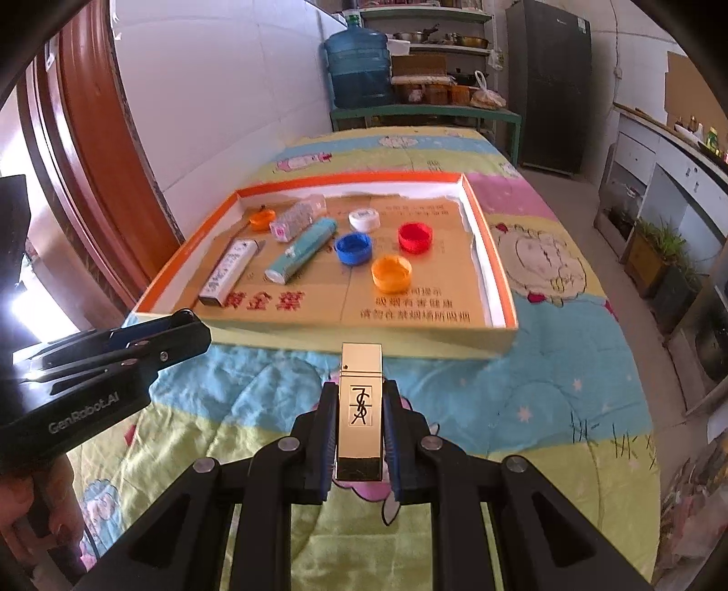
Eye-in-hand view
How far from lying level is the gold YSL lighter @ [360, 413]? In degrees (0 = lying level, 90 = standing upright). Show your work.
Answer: Ends: upper [363, 343]; lower [356, 481]
Axis, lower to upper (right, down, forward): [0.05, -0.83, 0.56]
Up: [-0.10, -0.70, -0.71]
Result: 10°
